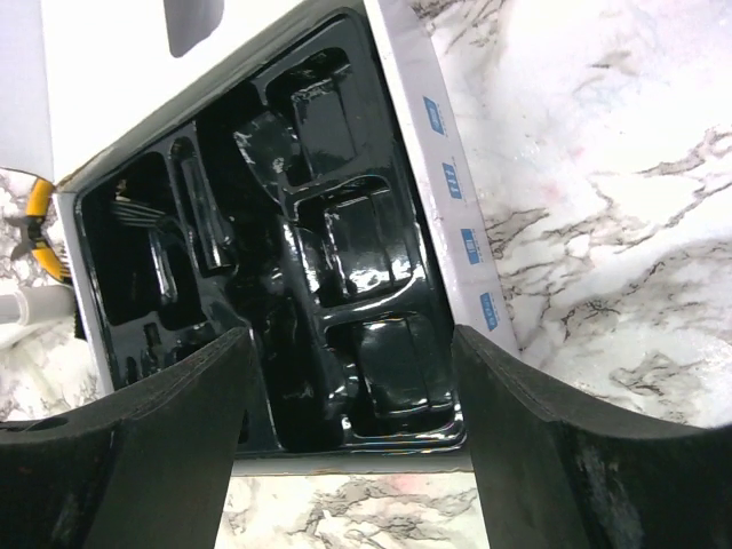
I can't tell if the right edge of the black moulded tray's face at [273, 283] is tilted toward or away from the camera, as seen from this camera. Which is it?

toward

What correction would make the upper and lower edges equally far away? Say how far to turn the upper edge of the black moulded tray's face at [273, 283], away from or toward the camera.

turn it away from the camera by 5 degrees

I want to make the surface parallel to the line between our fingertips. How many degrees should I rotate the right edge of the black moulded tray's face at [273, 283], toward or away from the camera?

turn it away from the camera by 27 degrees

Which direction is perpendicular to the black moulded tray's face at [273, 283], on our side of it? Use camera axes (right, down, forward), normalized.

[-0.46, 0.06, -0.89]

